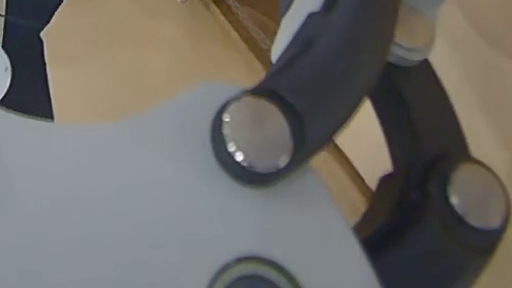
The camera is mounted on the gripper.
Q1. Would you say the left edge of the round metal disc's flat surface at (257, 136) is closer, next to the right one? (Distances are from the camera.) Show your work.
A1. Normal (right, down, forward): [0.22, -0.26, -0.94]
Result: yes

